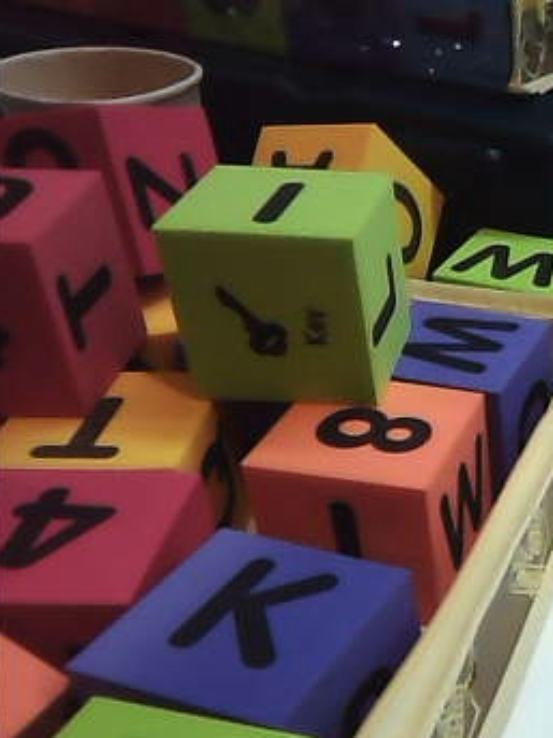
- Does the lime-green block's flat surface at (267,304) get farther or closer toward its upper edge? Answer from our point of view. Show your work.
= Normal (right, down, forward): [-0.33, 0.52, -0.79]
Result: Closer.
